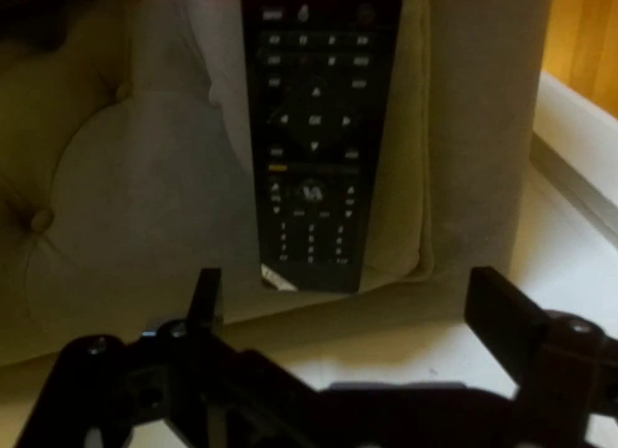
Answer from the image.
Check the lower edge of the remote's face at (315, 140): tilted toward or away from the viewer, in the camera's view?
away
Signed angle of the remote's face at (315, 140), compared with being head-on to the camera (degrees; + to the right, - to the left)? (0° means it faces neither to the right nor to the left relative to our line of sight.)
-1
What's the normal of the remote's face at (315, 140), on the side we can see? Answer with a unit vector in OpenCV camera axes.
x=-0.04, y=0.68, z=-0.73
